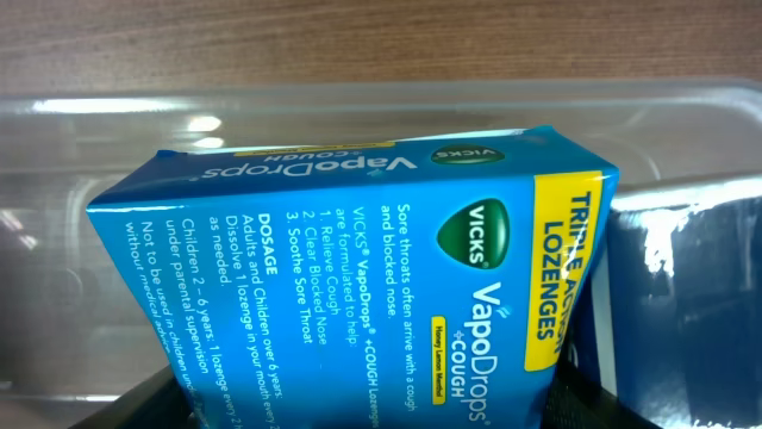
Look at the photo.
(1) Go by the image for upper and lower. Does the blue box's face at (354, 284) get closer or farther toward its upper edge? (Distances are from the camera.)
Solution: closer
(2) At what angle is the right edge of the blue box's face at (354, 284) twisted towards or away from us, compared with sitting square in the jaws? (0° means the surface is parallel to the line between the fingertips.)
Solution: 0°
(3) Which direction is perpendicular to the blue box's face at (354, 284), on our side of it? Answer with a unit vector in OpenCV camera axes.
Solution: x=0.00, y=0.41, z=-0.91
